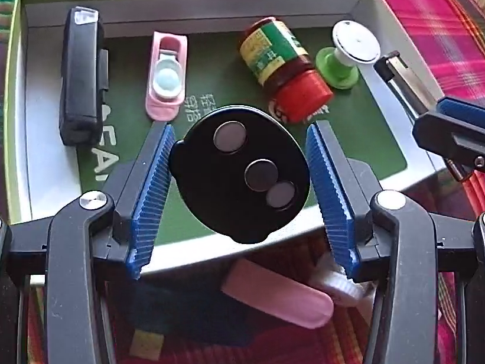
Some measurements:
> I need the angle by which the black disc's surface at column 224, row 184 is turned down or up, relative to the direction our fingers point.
up by 28 degrees
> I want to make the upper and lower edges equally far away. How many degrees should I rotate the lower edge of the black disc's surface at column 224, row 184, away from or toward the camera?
turn it toward the camera by 10 degrees
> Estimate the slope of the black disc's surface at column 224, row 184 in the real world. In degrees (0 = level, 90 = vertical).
33 degrees
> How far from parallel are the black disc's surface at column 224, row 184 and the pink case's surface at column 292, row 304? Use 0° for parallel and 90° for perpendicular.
18 degrees
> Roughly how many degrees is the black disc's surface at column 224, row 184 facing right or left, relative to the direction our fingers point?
0 degrees
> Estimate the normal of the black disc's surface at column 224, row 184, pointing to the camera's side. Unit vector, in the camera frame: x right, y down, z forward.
(0.03, 0.17, -0.98)
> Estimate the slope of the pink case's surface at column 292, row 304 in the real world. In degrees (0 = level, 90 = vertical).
15 degrees
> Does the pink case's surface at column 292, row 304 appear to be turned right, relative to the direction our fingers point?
yep
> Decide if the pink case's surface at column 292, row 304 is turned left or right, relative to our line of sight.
right
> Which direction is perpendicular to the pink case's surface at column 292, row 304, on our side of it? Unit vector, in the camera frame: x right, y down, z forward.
(0.19, -0.10, -0.98)
